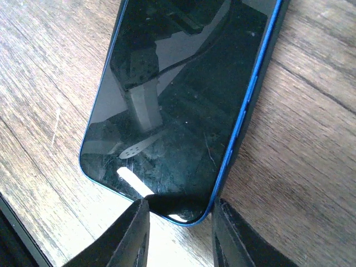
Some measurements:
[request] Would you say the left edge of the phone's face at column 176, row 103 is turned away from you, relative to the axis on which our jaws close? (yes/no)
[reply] yes
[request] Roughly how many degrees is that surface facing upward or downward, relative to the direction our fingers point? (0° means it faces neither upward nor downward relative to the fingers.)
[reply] 25° up
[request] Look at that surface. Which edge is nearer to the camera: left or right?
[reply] right
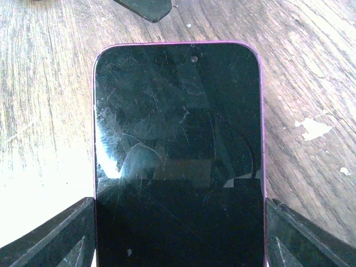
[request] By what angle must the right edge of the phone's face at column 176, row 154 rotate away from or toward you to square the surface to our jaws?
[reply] turn it 1° away from me
